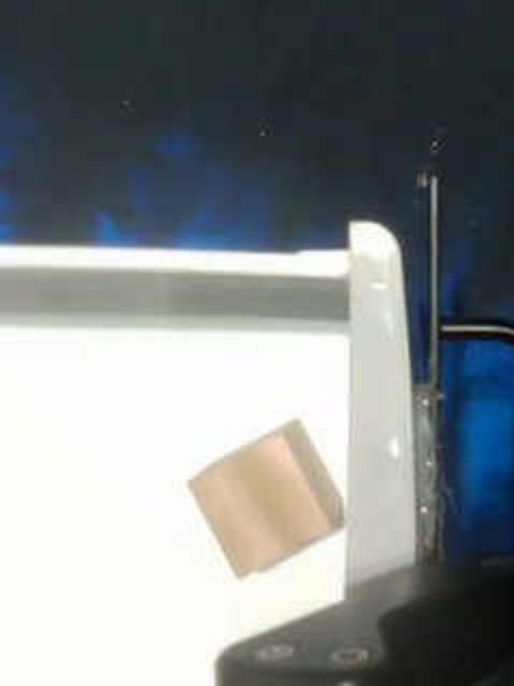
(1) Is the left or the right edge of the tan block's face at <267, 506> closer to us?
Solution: the right edge
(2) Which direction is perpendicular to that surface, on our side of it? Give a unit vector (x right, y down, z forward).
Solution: (-0.19, 0.05, -0.98)
